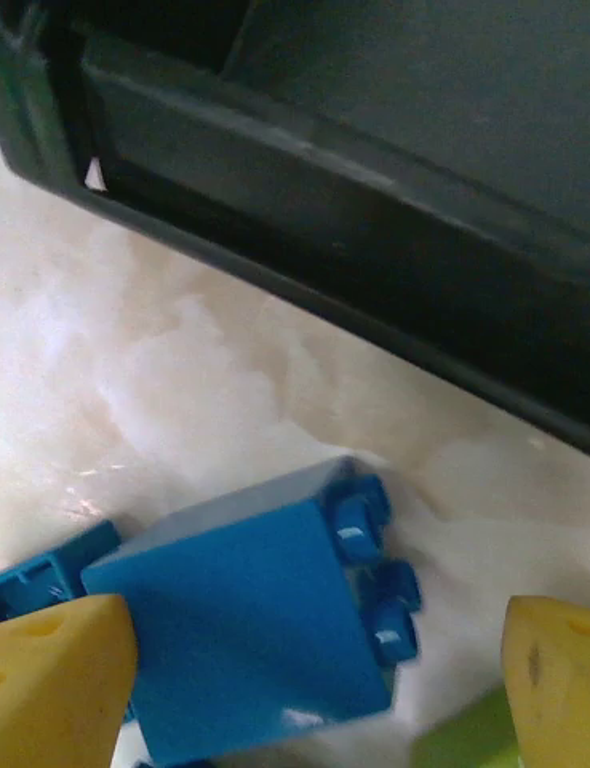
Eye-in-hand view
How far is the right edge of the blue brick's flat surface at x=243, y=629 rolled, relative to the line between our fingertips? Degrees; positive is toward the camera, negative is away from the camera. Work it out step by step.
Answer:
Normal (right, down, forward): (-0.22, 0.06, -0.97)
Line between the fingertips: (1.00, 0.00, -0.03)
Result: 11
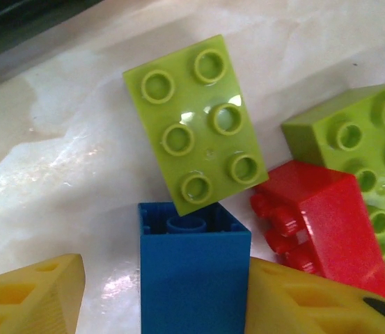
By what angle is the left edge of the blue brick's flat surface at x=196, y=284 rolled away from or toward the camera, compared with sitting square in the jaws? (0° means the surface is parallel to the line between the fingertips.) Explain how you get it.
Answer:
Normal (right, down, forward): (0.19, 0.13, -0.97)
Line between the fingertips: (0.99, 0.01, 0.12)
Result: 4° toward
